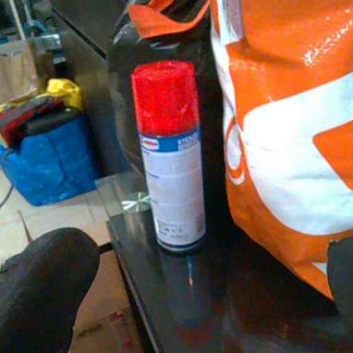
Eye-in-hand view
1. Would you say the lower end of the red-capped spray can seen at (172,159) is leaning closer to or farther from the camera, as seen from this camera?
Farther.
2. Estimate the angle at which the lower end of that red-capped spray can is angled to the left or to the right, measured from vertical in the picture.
Right by 5°.
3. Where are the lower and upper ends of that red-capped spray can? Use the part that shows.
(180,251) and (163,60)
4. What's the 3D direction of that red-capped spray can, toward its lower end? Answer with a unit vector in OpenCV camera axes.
x=0.08, y=0.87, z=0.49
